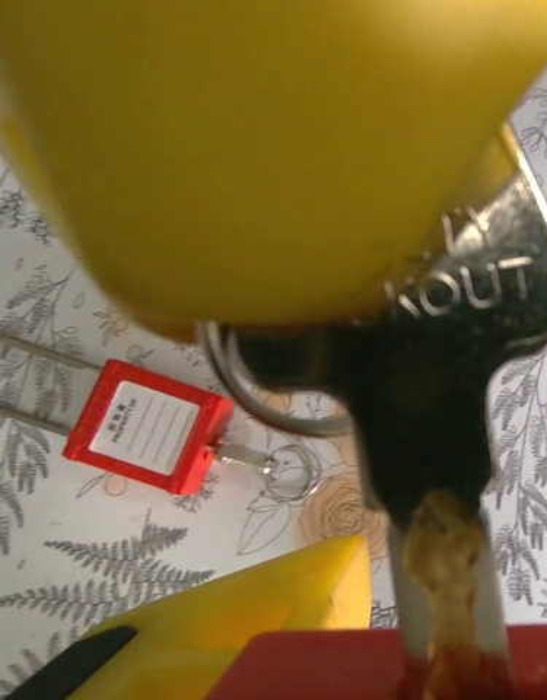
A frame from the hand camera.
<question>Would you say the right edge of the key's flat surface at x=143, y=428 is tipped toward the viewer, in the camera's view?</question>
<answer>Yes.</answer>
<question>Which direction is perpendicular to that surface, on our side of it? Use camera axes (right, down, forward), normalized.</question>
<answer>x=-0.17, y=-0.18, z=-0.97</answer>
